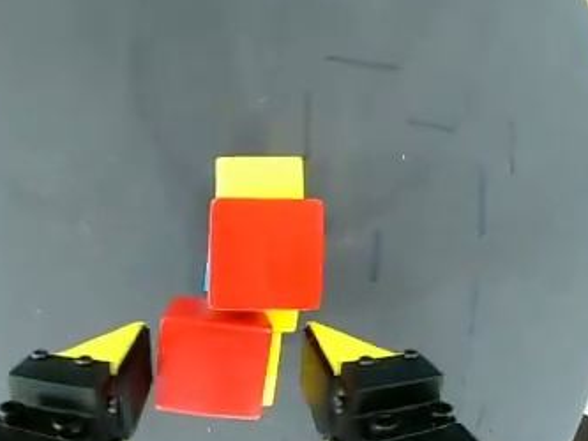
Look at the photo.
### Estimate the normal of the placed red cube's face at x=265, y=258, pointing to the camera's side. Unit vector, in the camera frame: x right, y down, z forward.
(0.16, 0.02, -0.99)

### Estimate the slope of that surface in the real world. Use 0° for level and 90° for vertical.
1°

